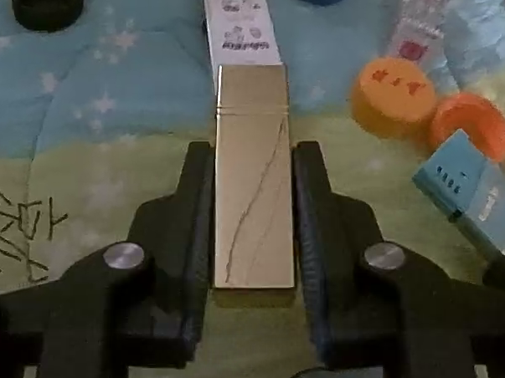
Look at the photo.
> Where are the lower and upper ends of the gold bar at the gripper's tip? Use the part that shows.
255,289 and 254,65
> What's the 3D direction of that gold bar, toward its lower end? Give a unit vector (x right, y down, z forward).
x=0.00, y=0.93, z=-0.38
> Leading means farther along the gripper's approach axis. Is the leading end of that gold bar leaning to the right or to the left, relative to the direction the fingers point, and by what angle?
0°
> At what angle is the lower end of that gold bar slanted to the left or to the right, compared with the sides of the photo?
0°
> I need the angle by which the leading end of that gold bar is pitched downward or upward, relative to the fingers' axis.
34° upward
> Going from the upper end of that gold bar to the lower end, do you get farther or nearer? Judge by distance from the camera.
Nearer
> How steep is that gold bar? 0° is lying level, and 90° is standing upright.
6°
